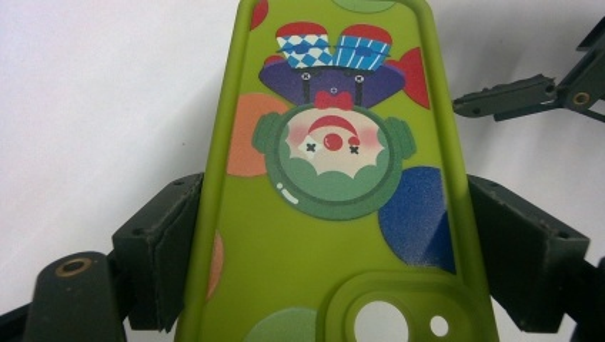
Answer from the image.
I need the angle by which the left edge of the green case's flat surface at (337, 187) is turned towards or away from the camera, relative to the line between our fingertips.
0 degrees

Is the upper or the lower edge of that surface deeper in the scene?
upper

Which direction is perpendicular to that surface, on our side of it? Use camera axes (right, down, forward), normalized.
x=-0.01, y=-0.44, z=-0.90

